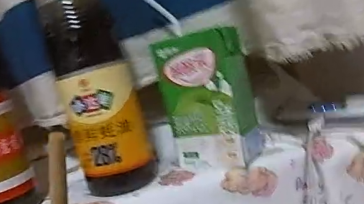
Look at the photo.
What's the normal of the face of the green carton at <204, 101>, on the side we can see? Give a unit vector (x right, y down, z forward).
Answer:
x=-0.51, y=0.21, z=-0.83
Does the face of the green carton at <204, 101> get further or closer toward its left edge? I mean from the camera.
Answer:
Further.
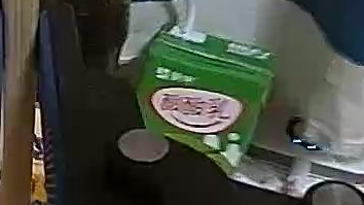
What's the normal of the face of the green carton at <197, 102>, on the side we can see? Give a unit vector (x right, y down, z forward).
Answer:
x=-0.20, y=0.49, z=-0.85
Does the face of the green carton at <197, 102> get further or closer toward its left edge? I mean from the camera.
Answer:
Further.
